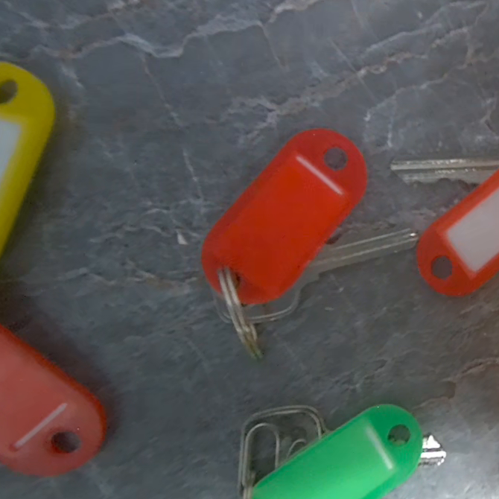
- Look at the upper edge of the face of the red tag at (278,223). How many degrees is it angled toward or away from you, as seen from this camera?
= Away from me by 6°
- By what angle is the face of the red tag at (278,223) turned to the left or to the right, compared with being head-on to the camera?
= To the left by 6°
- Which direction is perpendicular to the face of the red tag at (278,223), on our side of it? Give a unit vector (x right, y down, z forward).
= [-0.16, -0.06, -0.99]
